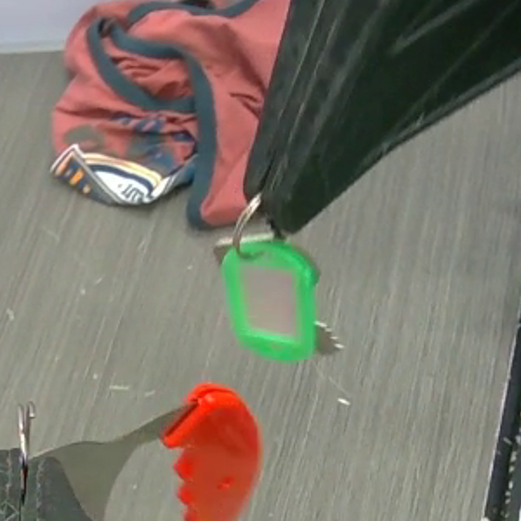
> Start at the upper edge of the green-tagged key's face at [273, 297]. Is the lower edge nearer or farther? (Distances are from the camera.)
Farther
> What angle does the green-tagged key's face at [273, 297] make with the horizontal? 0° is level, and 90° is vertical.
74 degrees
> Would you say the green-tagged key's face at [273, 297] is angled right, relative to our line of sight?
No
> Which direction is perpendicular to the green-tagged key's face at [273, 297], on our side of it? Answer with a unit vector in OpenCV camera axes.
(-0.45, 0.60, -0.66)
